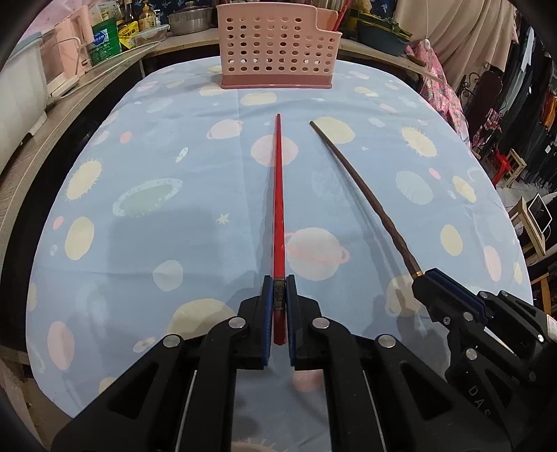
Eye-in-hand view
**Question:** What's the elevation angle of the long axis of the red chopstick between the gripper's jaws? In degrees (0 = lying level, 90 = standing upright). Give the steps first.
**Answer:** Ends: upper (278, 114); lower (279, 344)
Axis, lower to upper (right, down, forward): x=0.00, y=-0.82, z=0.57
Up: x=0.06, y=-0.49, z=-0.87
Result: 5 deg.

